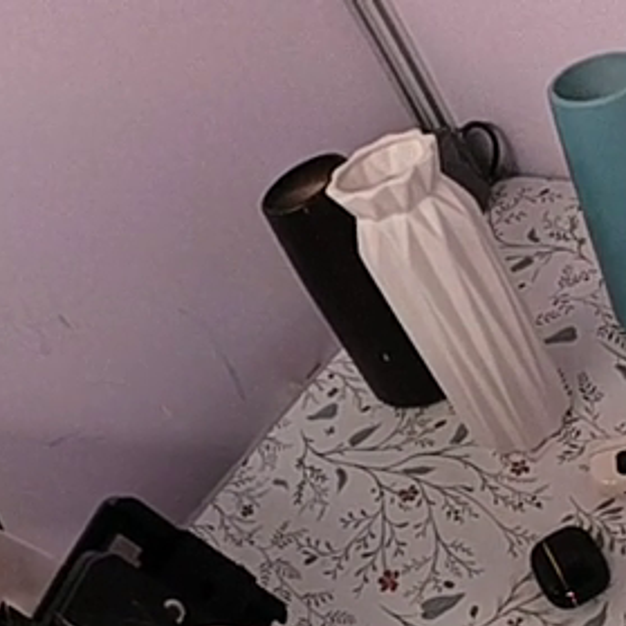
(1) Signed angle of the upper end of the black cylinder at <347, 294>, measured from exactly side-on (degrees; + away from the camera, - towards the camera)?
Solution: -29
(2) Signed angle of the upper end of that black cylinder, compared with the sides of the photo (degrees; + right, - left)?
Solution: -31
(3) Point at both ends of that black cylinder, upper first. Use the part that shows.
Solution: <276, 177> and <416, 412>
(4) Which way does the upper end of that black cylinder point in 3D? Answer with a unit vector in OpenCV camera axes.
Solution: (-0.47, -0.75, -0.46)
